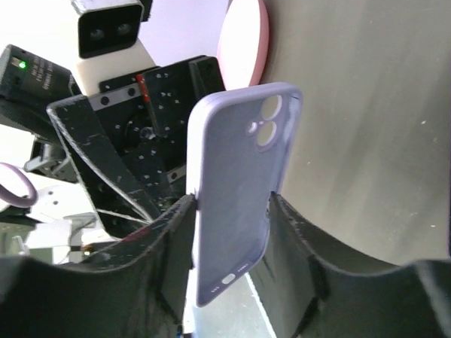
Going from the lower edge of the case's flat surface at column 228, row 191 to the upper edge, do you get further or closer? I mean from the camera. closer
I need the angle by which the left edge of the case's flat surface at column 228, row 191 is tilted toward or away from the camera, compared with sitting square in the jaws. 43° toward
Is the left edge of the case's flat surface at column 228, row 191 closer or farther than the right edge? closer
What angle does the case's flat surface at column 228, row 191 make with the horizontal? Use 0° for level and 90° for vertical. 65°
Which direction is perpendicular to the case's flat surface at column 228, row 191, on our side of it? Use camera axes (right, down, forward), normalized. (0.66, 0.44, -0.61)
